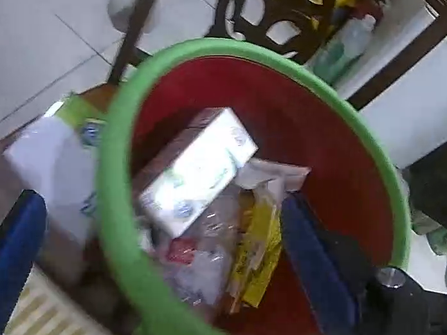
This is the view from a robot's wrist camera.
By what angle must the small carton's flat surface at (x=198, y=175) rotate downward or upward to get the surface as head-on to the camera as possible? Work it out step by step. Normal (right, down, forward): x=0.57, y=0.09, z=-0.82
Result: turn it 8 deg upward
